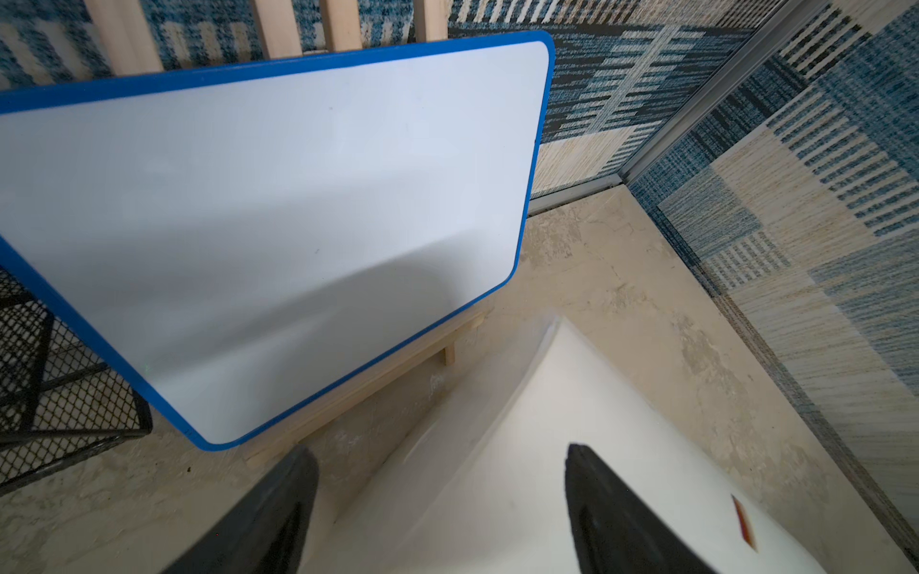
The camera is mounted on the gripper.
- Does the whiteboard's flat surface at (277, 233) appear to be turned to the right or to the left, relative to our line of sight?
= to the right
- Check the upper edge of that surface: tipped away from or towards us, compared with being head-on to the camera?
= towards us
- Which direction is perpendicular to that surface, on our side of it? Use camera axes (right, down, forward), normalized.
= [0.56, 0.61, -0.56]
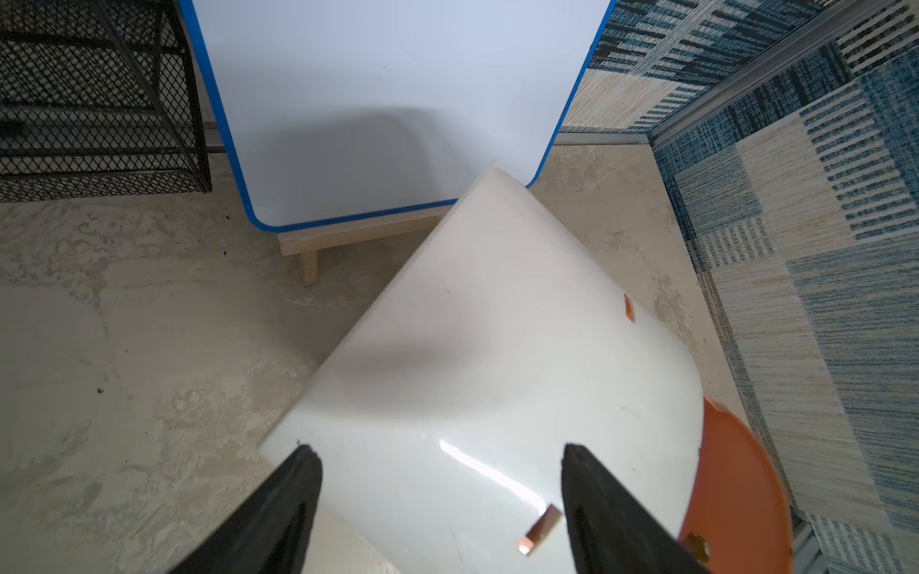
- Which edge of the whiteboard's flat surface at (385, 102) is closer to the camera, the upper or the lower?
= the upper edge
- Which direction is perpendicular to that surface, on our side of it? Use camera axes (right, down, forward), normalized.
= [0.38, 0.79, -0.48]
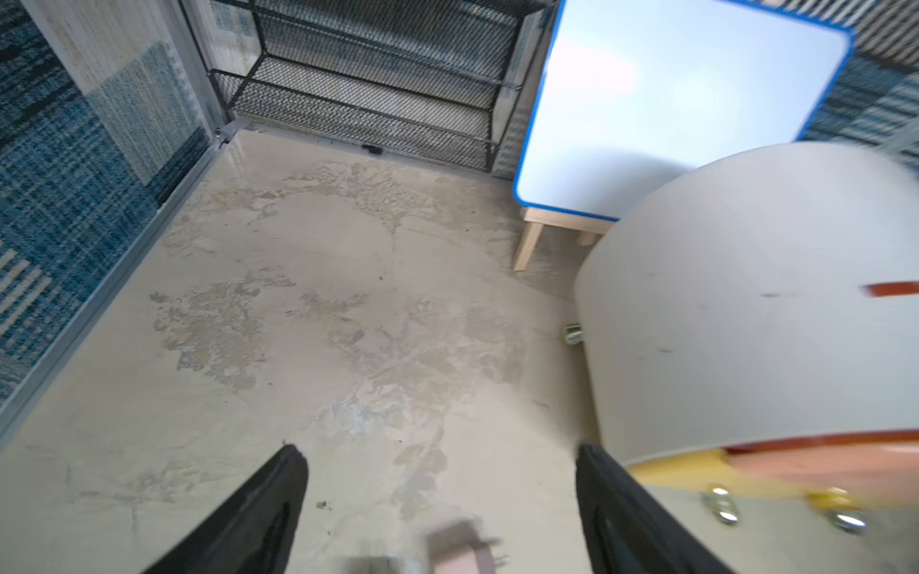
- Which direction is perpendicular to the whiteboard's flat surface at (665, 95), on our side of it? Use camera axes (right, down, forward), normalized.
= [-0.01, 0.52, -0.85]
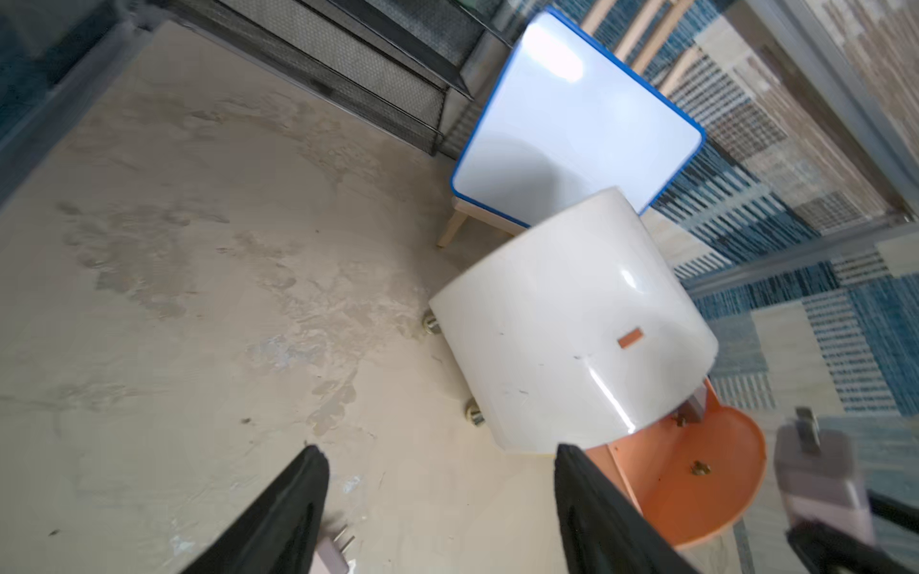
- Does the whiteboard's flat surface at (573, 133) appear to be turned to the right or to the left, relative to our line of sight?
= to the right
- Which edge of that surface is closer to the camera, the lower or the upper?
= the upper edge
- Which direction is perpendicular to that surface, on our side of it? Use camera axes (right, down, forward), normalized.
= [0.07, 0.66, -0.75]
